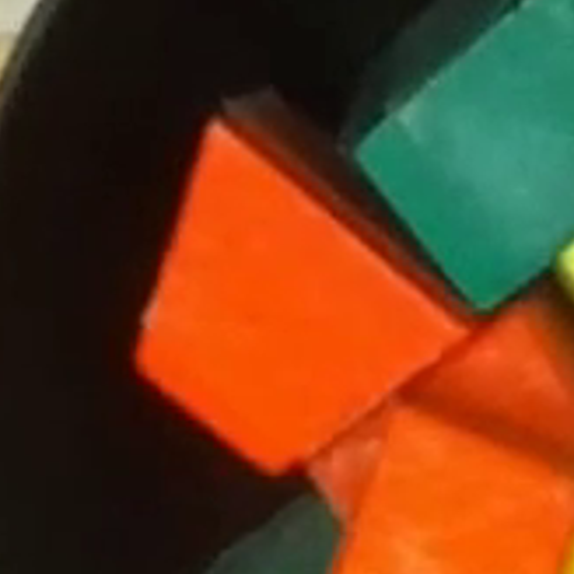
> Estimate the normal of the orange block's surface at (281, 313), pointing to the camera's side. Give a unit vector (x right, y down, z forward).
(-0.16, 0.18, -0.97)
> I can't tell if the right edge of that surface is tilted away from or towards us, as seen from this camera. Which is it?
towards
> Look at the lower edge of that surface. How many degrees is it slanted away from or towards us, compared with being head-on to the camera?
11° away
